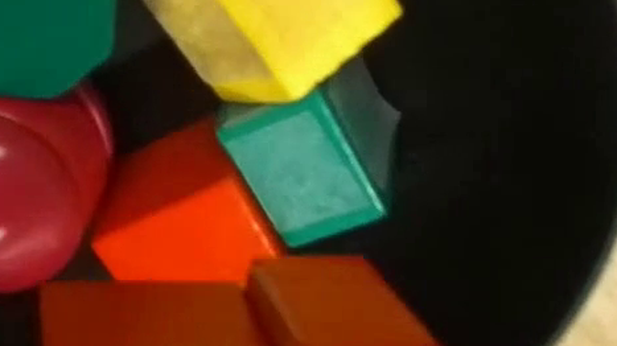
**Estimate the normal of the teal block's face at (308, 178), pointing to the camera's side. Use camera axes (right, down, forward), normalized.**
[-0.05, 0.49, -0.87]

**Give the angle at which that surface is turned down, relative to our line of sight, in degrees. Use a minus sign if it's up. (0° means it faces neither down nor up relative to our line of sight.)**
30

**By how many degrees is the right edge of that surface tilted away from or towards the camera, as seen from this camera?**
3° towards the camera.

